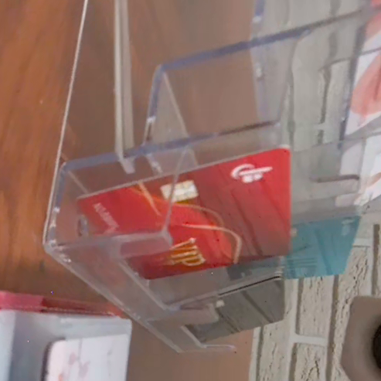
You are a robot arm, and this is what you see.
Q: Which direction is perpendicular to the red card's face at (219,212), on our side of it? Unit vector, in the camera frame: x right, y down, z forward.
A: (0.19, 0.89, -0.41)
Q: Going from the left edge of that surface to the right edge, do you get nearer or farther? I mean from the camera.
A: Farther.
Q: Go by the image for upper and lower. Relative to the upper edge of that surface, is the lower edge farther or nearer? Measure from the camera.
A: Farther.
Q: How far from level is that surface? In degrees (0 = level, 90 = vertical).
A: 73°.
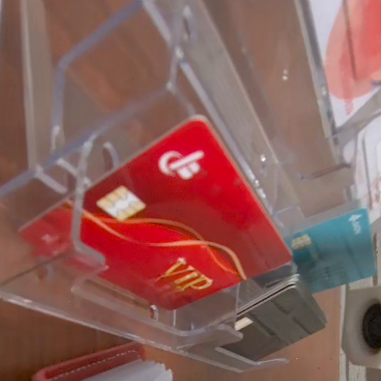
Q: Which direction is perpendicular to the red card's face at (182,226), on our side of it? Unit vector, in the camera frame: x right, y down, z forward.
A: (0.22, 0.80, -0.56)
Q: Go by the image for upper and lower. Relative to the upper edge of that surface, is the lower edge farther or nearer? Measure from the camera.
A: Farther.
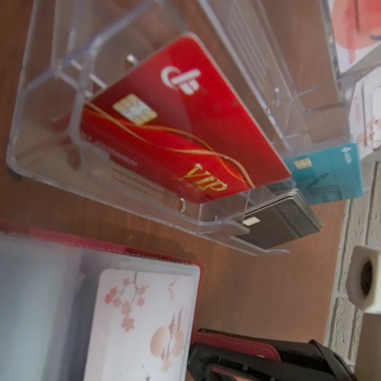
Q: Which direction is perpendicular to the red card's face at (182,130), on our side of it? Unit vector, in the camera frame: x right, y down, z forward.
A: (0.04, 0.92, -0.40)
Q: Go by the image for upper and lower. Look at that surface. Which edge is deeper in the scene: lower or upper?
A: Lower.
